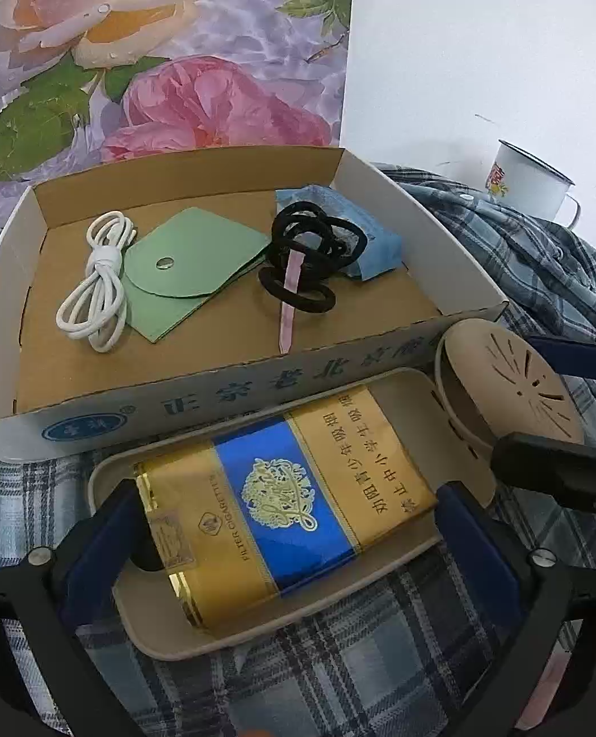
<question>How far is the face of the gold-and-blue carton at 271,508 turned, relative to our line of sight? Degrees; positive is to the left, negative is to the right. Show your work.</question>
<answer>Normal (right, down, forward): x=0.14, y=-0.55, z=-0.82
Result: -4</answer>
